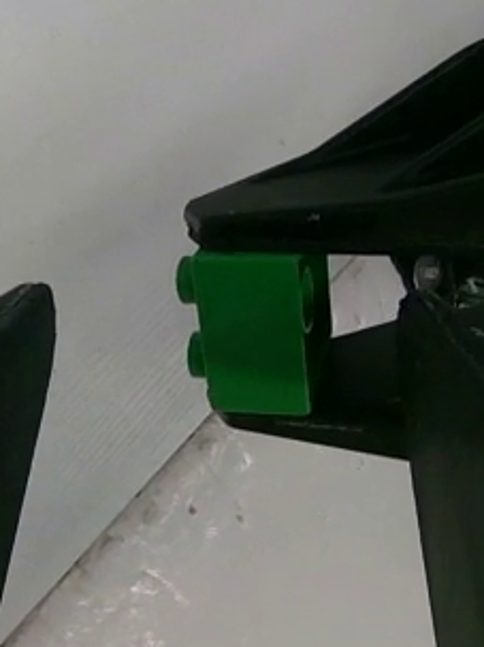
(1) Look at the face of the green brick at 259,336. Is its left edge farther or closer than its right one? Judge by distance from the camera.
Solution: Farther.
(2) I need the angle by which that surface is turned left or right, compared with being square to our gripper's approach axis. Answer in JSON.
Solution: {"direction": "left", "degrees": 17}
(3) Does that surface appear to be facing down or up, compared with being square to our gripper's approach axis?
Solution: Up.
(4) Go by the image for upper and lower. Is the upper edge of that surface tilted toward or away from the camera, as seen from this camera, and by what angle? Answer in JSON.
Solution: {"direction": "toward", "degrees": 29}
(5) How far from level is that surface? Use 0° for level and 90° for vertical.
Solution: 56 degrees.
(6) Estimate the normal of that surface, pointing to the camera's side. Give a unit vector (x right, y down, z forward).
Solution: x=-0.27, y=0.45, z=-0.85
